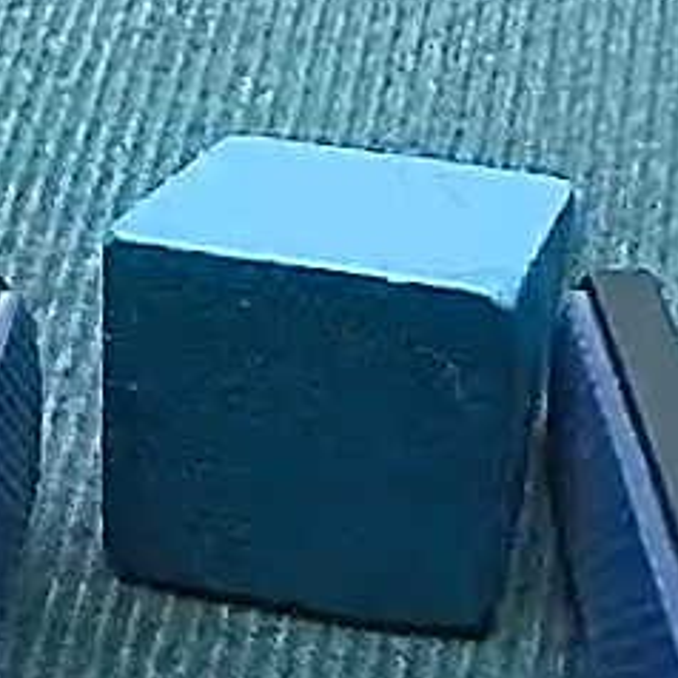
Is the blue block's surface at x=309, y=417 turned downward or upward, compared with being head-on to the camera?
downward
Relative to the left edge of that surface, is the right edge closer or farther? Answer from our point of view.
closer
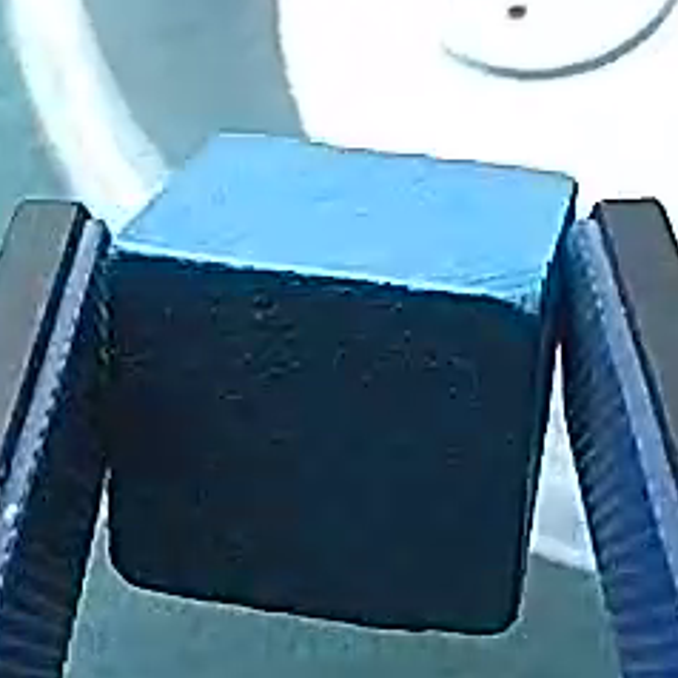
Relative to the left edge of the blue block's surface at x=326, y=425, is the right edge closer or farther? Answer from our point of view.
closer
